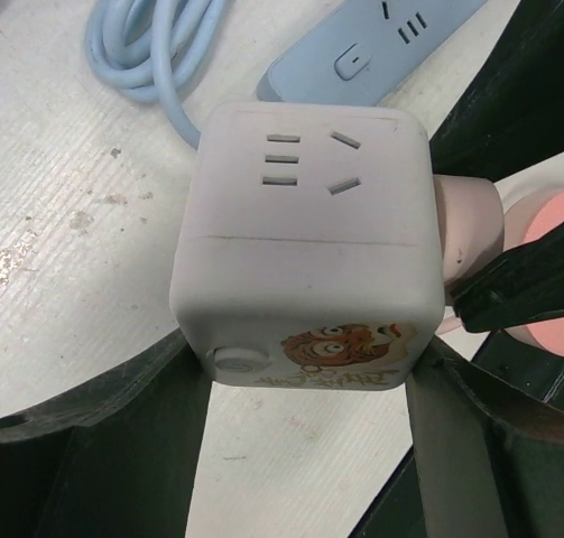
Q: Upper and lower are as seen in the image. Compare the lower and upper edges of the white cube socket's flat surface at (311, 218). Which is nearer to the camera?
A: the lower edge
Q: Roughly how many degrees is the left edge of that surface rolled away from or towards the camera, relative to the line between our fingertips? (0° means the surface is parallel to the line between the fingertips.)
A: 4 degrees towards the camera
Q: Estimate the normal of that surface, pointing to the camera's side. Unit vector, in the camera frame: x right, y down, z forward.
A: (-0.02, -0.48, -0.88)
